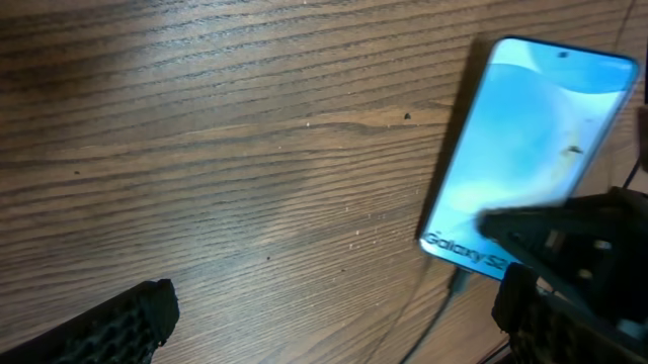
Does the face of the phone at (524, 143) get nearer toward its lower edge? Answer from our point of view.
no
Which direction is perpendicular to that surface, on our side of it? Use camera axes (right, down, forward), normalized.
x=-0.28, y=0.35, z=-0.90
